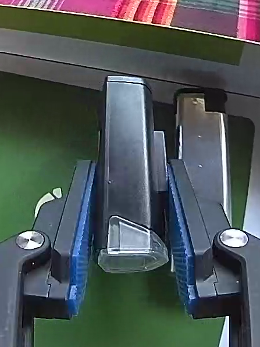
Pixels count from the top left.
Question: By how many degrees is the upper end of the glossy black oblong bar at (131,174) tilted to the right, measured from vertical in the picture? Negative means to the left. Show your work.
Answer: Ends: upper (126,75); lower (136,273)
Result: -3

